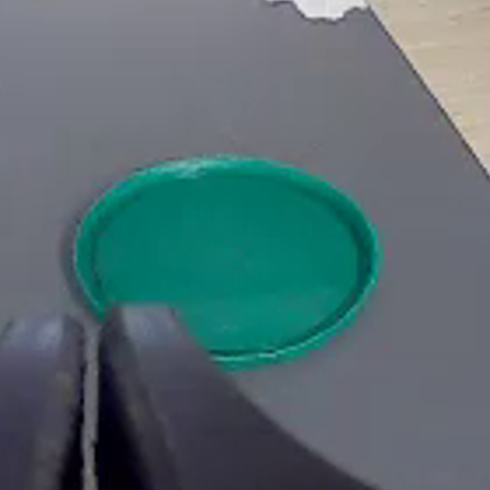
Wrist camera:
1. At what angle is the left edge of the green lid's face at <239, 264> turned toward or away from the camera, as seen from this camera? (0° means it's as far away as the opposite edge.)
Toward the camera by 8°.
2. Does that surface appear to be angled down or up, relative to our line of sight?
Up.
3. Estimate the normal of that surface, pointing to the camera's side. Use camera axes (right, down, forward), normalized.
[0.10, -0.67, -0.74]
